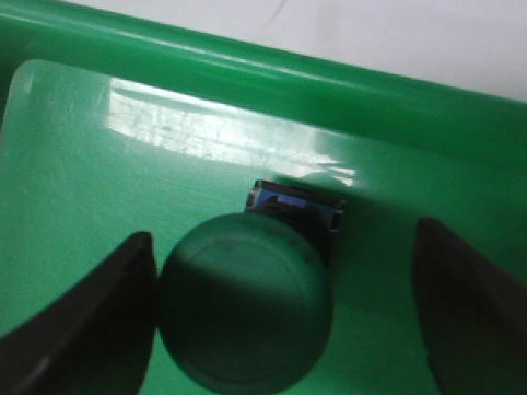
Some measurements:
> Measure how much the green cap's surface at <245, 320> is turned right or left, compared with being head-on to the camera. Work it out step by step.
Normal (right, down, forward): [-0.16, 0.03, -0.99]
Result: 11° left
